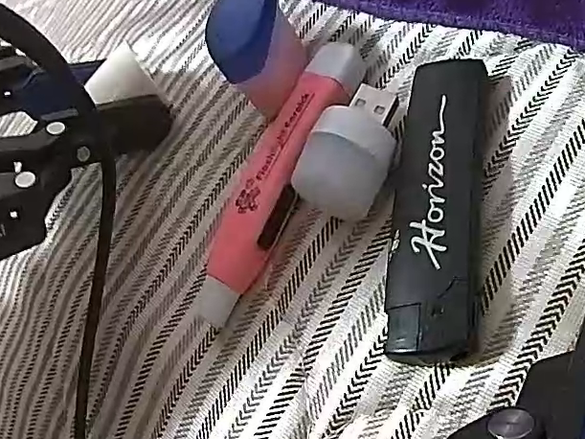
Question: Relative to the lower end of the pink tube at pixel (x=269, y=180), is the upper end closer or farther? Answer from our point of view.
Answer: farther

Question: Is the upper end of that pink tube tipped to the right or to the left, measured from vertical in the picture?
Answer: right

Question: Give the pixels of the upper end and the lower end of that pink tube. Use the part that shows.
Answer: (x=341, y=39) and (x=213, y=327)

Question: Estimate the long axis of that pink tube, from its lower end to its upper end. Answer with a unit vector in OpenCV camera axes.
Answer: (0.41, -0.90, 0.17)

